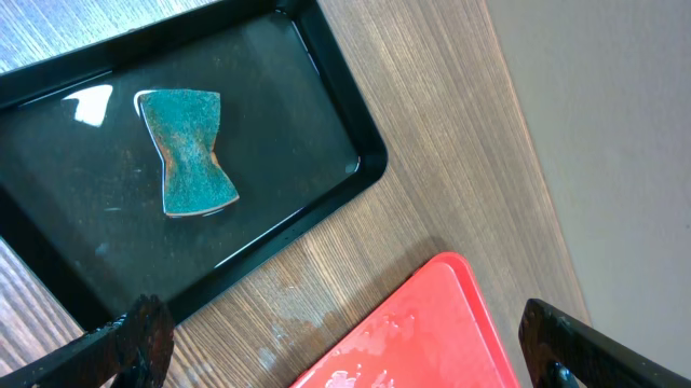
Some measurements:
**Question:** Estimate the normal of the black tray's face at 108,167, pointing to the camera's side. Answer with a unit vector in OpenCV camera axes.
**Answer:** x=0.49, y=0.02, z=-0.87

